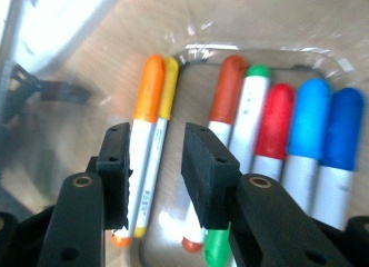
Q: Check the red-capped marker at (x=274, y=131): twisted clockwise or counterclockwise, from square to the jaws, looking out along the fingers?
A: CW
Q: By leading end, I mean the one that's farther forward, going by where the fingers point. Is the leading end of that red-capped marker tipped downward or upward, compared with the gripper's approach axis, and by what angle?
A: up by 71 degrees
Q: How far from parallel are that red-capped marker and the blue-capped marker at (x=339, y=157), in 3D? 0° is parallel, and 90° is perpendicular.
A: 2 degrees
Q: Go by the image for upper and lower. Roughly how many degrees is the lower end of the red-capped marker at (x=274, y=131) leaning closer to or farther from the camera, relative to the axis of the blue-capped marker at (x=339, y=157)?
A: 0 degrees
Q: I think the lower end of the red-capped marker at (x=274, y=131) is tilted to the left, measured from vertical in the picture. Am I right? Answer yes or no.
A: yes
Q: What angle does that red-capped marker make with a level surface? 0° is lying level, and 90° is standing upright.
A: 1 degree
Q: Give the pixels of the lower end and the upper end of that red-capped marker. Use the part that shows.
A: (x=263, y=177) and (x=284, y=83)
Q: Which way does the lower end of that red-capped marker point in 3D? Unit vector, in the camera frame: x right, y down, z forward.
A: [-0.22, 0.97, -0.07]
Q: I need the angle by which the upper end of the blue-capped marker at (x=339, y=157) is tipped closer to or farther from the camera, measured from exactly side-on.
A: farther by 5 degrees
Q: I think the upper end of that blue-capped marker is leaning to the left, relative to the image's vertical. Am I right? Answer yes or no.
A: no
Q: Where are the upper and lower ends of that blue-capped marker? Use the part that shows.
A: (x=351, y=88) and (x=327, y=224)
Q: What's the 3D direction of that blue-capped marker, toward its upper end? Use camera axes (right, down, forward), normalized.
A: [0.19, -0.98, 0.07]
